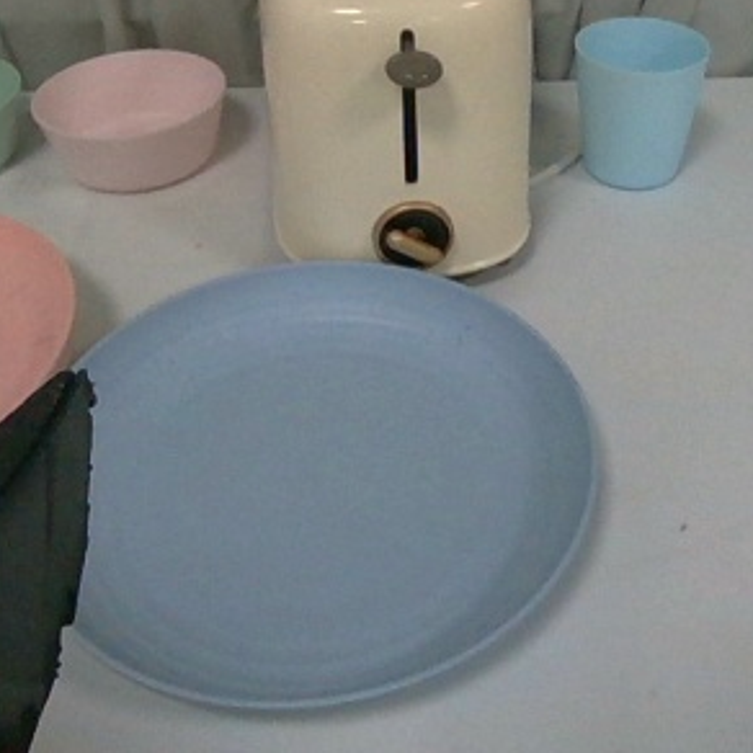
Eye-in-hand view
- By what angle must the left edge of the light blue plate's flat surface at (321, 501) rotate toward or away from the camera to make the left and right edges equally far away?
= turn it 4° toward the camera
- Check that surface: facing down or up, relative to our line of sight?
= up
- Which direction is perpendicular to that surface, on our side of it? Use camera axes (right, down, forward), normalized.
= x=-0.02, y=-0.73, z=-0.68
